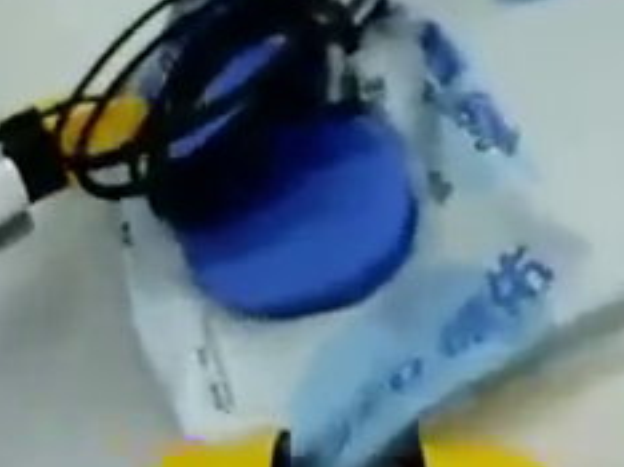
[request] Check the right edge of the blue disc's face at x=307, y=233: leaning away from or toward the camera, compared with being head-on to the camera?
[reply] Toward.
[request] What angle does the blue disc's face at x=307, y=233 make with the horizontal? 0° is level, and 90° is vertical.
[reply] 4 degrees.
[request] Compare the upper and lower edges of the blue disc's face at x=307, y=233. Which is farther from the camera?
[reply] Upper.
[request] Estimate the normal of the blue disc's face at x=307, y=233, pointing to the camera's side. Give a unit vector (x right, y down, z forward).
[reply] x=-0.53, y=-0.32, z=-0.78
